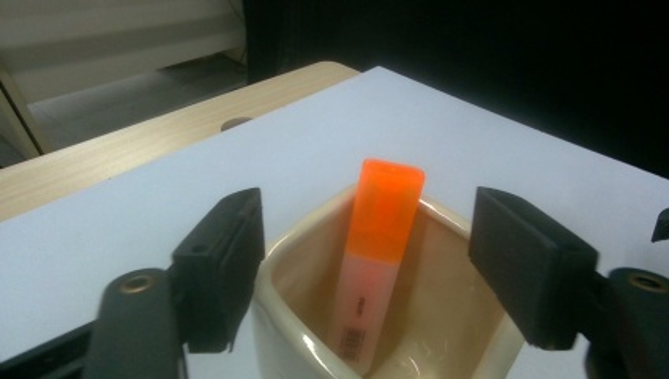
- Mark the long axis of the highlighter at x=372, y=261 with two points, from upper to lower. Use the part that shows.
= x=396, y=163 and x=345, y=369
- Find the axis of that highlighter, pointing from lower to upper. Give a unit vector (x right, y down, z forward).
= (0.15, -0.89, -0.42)
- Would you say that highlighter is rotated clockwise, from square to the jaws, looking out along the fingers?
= yes
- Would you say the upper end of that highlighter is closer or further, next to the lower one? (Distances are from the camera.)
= closer
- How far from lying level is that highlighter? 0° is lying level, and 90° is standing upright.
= 73°
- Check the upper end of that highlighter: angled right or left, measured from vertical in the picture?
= right
